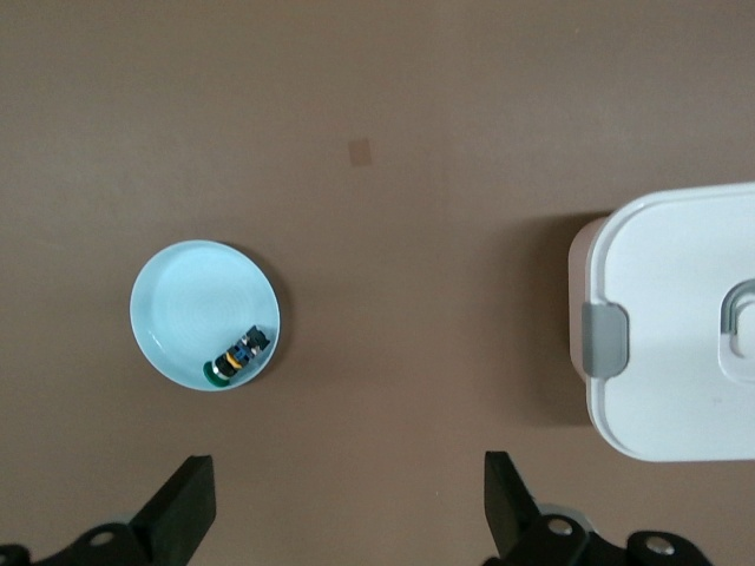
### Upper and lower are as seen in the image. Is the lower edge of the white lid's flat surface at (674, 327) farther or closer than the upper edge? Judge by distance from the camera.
farther

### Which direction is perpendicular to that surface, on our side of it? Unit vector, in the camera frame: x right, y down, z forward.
[-0.05, 0.17, -0.98]

